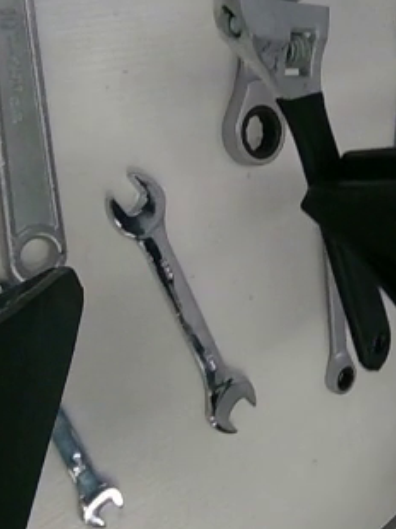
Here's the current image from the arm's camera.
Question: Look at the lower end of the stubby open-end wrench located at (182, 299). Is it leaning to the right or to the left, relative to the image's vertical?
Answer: right

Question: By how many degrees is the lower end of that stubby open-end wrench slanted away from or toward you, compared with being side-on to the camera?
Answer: away by 30 degrees

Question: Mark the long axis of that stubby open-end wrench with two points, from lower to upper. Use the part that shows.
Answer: (244, 427) and (122, 174)

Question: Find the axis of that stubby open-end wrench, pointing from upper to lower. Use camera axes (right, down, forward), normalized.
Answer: [0.37, 0.81, 0.45]

